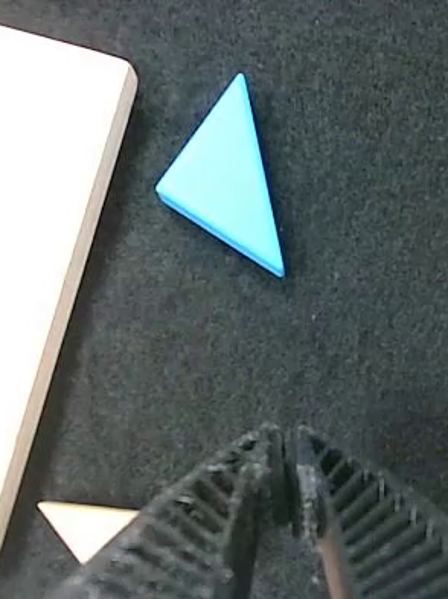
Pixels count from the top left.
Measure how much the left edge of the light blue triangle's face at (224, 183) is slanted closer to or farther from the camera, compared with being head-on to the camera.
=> 6 degrees farther
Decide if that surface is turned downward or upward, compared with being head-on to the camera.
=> up
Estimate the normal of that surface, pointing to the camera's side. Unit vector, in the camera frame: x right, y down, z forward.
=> x=-0.10, y=-0.18, z=-0.98
